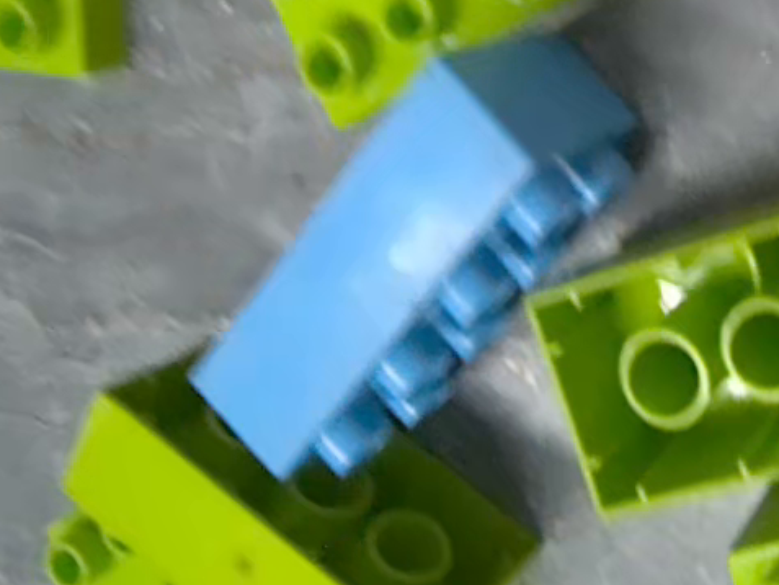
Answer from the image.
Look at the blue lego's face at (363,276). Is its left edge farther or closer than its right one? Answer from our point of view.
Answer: farther
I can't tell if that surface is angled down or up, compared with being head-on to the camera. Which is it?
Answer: down
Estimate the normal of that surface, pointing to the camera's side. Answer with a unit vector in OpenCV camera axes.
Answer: (-0.57, 0.30, -0.76)
